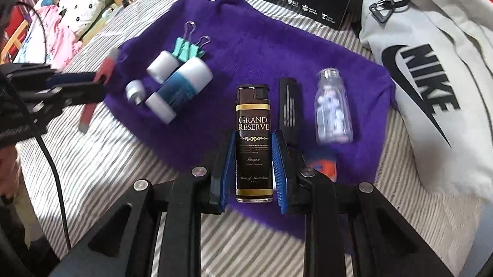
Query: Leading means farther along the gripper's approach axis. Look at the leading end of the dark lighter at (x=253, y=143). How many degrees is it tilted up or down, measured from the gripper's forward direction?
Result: Up by 48°
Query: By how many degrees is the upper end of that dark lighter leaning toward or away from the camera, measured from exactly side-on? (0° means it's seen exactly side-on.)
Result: Away by 11°
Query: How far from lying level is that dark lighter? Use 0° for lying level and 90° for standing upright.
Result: 5°
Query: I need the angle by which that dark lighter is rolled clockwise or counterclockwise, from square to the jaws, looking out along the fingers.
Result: Counterclockwise by 1°
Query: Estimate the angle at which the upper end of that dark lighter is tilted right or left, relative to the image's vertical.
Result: Left by 1°
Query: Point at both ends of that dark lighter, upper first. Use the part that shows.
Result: (x=252, y=84) and (x=254, y=202)
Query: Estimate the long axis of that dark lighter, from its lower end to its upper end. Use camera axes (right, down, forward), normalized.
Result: x=0.00, y=-0.98, z=0.20
